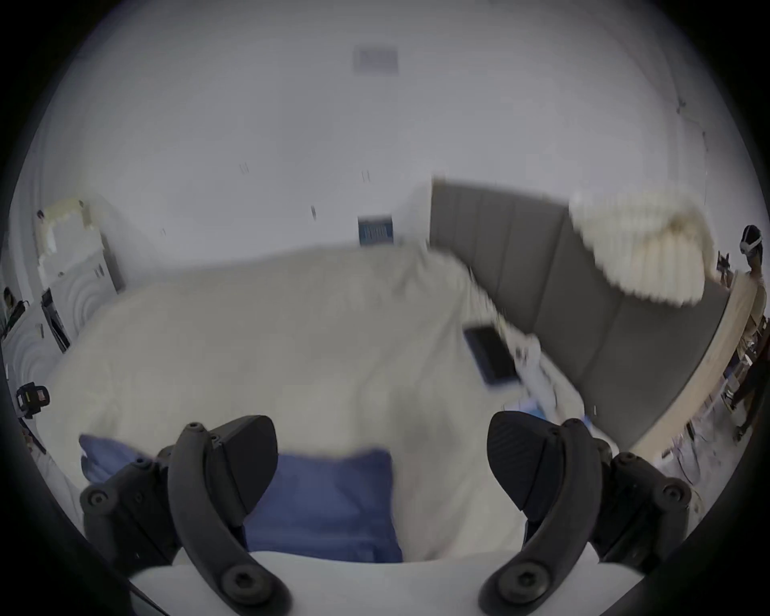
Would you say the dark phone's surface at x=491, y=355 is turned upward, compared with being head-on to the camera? yes
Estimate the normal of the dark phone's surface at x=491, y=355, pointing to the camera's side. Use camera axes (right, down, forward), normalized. (-0.06, -0.79, -0.60)
